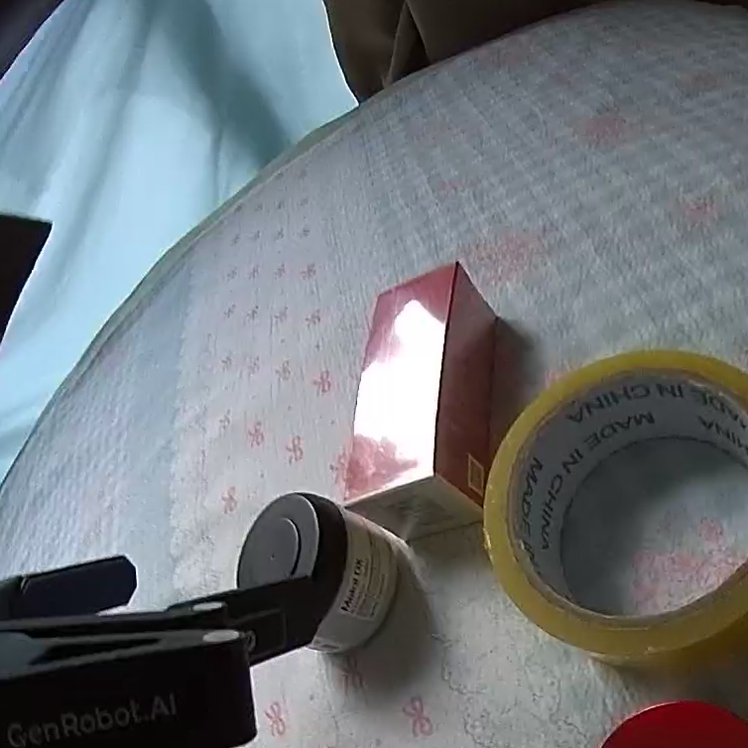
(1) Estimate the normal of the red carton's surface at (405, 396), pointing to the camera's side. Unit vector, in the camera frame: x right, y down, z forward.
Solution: x=-0.58, y=-0.53, z=-0.61
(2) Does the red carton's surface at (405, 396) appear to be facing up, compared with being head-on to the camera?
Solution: Yes.
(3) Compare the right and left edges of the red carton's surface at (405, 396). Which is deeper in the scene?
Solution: Left.
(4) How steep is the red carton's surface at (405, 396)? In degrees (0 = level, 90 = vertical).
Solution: 2 degrees.
